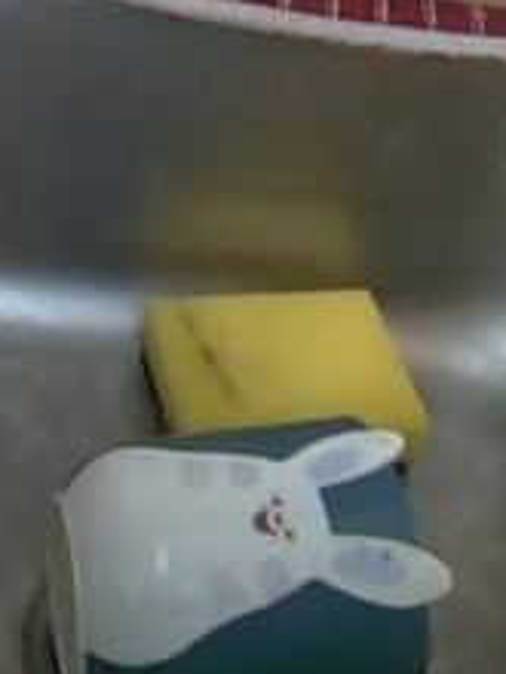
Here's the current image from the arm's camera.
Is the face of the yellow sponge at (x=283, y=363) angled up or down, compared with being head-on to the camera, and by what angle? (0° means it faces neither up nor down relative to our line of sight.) up by 38 deg
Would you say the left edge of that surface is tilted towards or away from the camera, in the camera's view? towards the camera
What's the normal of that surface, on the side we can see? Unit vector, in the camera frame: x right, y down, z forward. [0.19, -0.62, -0.76]
